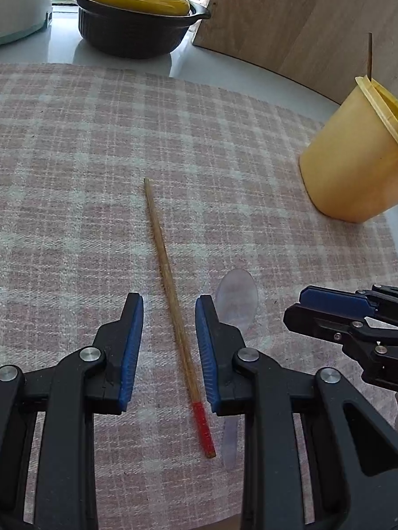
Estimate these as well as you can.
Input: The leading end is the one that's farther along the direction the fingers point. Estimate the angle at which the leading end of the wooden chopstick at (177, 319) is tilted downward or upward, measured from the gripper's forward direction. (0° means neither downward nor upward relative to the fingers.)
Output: up by 52 degrees
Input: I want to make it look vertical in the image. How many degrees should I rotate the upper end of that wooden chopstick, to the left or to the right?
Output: turn it right by 13 degrees
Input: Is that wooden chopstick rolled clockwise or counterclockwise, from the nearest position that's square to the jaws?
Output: CCW
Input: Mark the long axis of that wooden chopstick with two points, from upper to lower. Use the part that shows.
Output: (145, 178) and (210, 458)
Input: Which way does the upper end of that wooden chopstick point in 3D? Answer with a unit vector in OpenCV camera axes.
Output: (-0.25, -0.94, 0.24)
